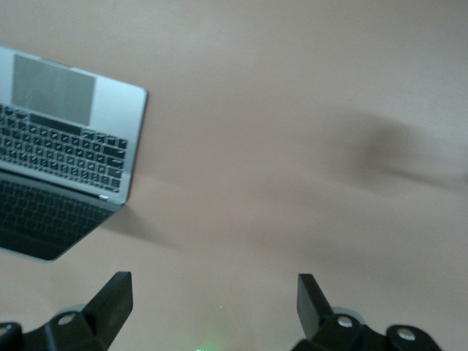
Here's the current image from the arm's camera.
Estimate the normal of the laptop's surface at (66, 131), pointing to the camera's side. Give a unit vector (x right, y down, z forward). x=-0.06, y=0.26, z=-0.96
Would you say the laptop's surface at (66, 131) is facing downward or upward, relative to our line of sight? Down
